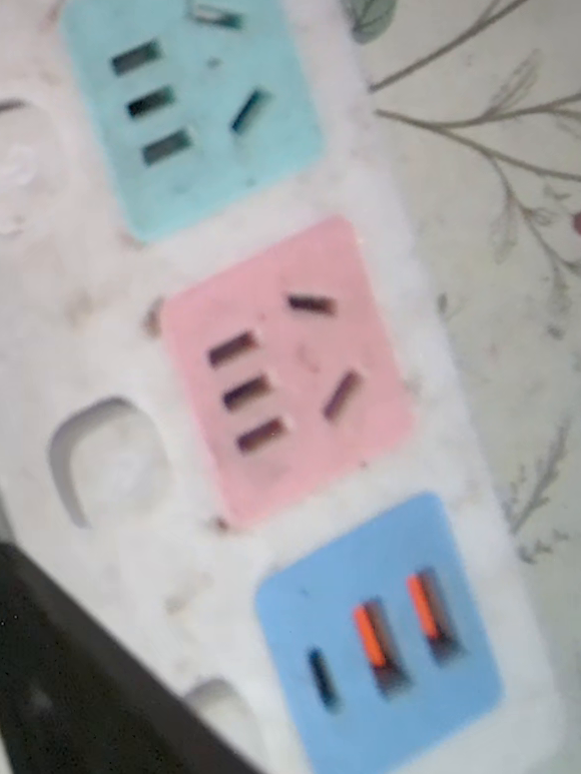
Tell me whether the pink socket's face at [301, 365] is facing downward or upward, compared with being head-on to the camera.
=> down
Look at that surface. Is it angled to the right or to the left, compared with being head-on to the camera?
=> right
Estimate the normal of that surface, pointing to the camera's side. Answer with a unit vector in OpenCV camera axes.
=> x=0.75, y=0.19, z=-0.64
